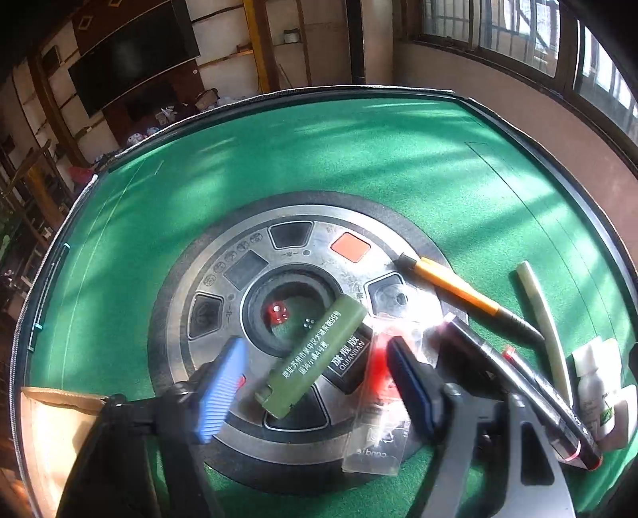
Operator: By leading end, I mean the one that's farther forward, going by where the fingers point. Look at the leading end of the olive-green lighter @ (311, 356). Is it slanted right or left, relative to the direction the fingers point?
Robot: Right.
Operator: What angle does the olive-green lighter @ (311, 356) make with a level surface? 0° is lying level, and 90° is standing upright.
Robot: 0 degrees.
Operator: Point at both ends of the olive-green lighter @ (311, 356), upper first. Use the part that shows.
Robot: (357, 301) and (263, 409)
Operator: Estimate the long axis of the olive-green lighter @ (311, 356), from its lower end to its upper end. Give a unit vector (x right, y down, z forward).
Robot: (0.63, -0.65, 0.42)
